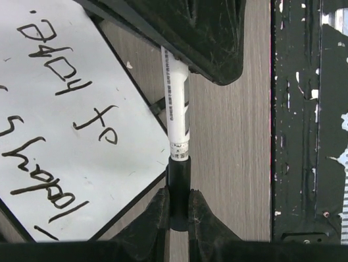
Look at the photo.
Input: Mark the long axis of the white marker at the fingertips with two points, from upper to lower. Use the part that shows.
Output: x=173, y=46 and x=180, y=160
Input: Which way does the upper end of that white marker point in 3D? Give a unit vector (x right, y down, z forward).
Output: x=-0.06, y=-0.90, z=-0.44
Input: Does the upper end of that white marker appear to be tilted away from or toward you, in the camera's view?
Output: Toward
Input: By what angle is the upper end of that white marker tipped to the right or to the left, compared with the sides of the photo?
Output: 3 degrees left
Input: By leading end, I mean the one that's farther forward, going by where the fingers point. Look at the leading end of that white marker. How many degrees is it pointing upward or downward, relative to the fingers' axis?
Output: 72 degrees up
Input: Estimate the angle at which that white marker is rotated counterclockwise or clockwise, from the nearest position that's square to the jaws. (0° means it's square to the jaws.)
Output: 3 degrees CCW
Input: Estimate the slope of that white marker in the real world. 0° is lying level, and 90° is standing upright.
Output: 20 degrees
